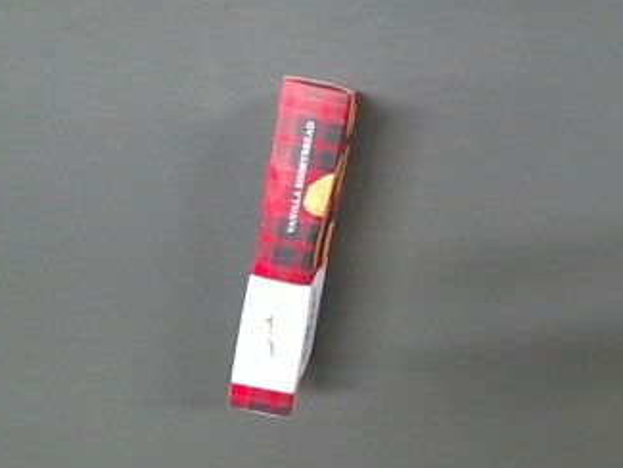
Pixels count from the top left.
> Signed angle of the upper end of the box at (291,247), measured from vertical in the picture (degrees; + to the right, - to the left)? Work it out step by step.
Ends: upper (320,81); lower (262,412)
Result: 10
